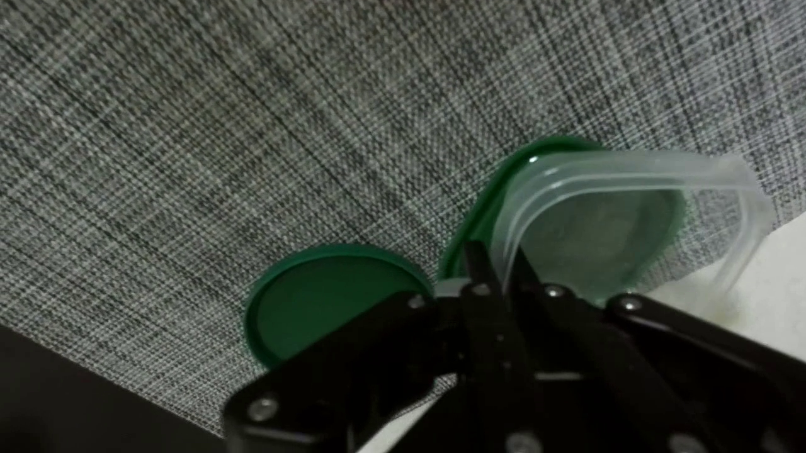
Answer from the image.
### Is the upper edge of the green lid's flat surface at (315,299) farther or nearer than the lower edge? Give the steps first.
Normal (right, down, forward): x=0.13, y=0.59, z=-0.80
Result: Nearer

